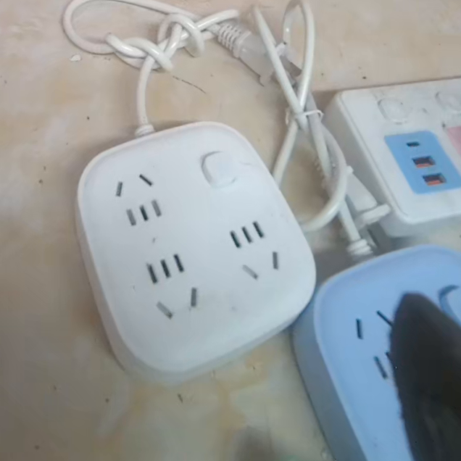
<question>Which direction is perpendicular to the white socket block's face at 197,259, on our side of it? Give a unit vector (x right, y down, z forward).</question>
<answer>[0.27, -0.39, -0.88]</answer>
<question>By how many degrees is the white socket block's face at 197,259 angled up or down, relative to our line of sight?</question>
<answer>up by 21°</answer>
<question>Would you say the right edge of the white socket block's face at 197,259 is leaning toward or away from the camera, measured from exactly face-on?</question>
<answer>away from the camera</answer>
